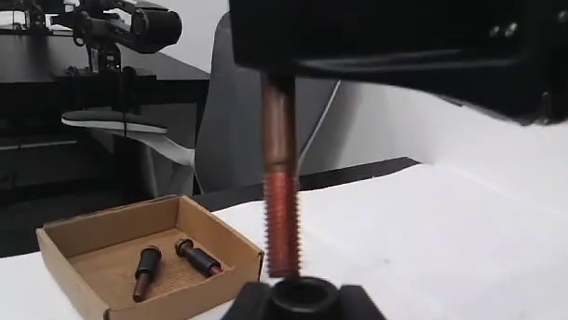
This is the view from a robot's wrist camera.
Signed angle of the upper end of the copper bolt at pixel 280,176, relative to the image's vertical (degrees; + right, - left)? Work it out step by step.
Ends: upper 278,73; lower 283,276
Result: -1
